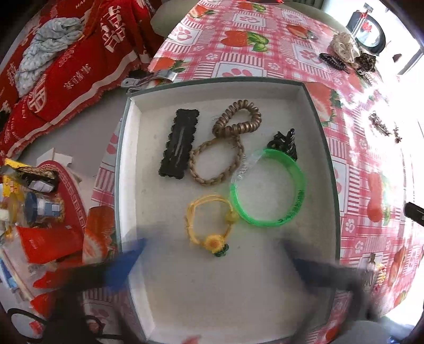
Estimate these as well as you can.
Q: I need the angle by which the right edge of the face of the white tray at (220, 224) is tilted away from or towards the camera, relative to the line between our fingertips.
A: 4° towards the camera
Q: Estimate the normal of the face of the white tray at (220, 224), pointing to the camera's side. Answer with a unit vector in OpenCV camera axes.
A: x=-0.07, y=-0.22, z=-0.97
